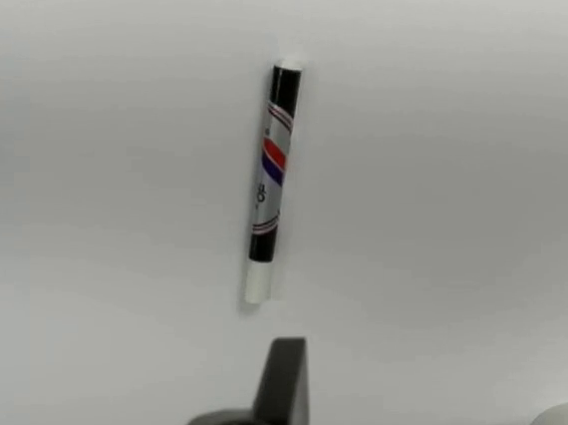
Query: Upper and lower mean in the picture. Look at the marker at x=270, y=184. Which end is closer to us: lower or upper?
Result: Upper.
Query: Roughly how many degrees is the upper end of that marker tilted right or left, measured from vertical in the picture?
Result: Right by 8 degrees.
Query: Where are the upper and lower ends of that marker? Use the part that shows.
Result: x=287, y=60 and x=253, y=303
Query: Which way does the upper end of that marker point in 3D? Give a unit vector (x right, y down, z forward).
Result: [0.15, -0.95, -0.27]
